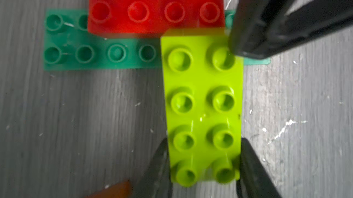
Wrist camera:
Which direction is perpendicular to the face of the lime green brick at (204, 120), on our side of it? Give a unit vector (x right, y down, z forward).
[-0.11, 0.36, -0.93]
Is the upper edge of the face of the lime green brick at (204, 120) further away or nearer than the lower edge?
nearer
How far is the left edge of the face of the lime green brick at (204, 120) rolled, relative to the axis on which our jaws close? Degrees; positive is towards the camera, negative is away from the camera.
1
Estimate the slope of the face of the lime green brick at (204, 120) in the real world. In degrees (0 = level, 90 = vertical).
12 degrees
